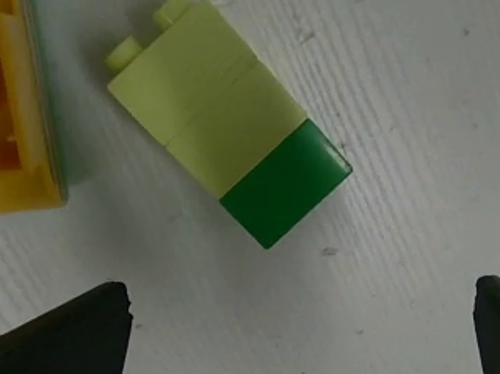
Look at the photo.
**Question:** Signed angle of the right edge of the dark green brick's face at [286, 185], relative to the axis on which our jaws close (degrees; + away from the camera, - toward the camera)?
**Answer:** 17

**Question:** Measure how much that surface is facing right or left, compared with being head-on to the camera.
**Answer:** 14° right

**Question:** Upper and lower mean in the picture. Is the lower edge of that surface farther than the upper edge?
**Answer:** Yes

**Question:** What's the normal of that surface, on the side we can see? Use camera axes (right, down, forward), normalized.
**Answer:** (0.17, 0.26, -0.95)

